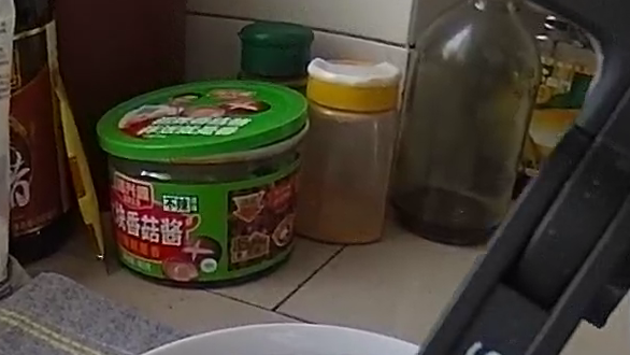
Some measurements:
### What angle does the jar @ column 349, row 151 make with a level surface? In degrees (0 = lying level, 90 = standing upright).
85°

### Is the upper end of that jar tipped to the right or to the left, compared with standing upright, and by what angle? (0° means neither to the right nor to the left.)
0°

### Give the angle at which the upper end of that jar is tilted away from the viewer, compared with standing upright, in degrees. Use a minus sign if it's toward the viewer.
5

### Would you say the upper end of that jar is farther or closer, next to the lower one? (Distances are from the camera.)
Closer

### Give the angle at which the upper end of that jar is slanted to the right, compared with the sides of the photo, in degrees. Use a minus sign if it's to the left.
6

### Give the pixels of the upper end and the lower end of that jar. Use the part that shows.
column 359, row 60 and column 339, row 244

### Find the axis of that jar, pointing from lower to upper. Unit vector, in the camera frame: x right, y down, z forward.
[0.07, -0.95, -0.30]

